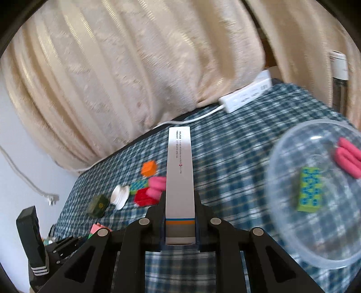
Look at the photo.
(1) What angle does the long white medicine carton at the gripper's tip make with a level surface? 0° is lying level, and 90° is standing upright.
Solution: 12°.
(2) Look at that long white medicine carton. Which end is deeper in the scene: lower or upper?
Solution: Upper.
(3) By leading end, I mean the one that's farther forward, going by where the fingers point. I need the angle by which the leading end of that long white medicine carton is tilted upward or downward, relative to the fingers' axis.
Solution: Up by 40°.
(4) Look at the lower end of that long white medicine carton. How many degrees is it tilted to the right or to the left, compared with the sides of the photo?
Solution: 0°.
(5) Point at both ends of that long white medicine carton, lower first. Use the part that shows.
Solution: (179, 245) and (179, 126)
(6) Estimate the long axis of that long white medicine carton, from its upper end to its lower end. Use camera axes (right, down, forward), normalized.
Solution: [0.00, 0.76, -0.65]
